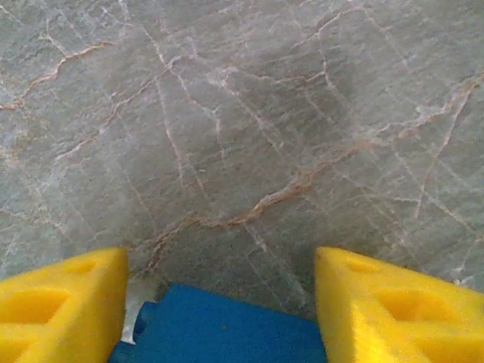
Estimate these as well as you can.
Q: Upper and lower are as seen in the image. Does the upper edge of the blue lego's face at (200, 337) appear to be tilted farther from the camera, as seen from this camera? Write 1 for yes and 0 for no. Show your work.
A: Normal (right, down, forward): x=0.09, y=-0.85, z=-0.51
Result: 1
